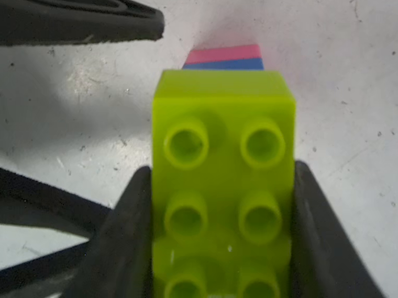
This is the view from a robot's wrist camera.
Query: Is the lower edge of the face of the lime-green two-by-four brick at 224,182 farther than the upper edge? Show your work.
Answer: Normal (right, down, forward): x=-0.04, y=0.42, z=-0.91
Result: yes
